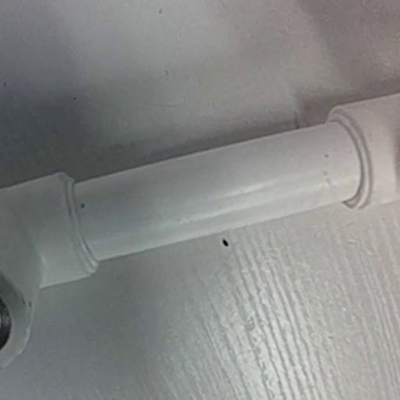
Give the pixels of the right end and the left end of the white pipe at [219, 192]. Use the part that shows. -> [358, 158] and [81, 226]
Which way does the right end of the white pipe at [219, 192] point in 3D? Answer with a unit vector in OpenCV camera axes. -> [0.97, -0.24, 0.09]
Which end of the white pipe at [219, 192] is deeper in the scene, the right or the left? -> Right.
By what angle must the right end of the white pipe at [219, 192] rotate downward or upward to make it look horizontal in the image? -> Turn it down by 14 deg.
